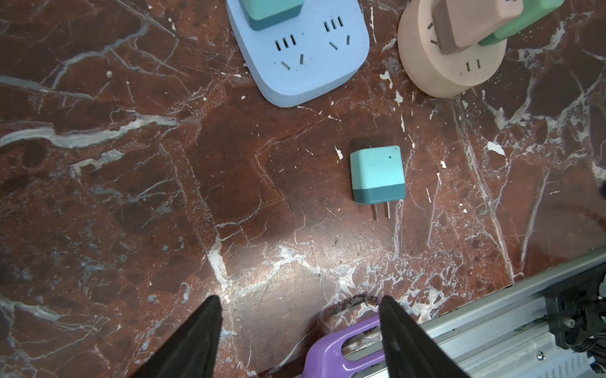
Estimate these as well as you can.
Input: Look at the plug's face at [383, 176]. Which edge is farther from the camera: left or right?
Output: the right edge
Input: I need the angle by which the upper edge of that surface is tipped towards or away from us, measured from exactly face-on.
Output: 5° away from us
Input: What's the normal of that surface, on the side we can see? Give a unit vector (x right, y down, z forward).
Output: (0.20, -0.03, -0.98)
